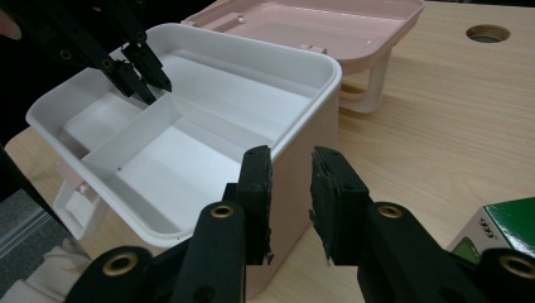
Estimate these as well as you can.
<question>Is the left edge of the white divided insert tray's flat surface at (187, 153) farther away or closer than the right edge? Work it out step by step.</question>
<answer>Normal (right, down, forward): [-0.19, -0.62, -0.76]
Result: Farther away</answer>
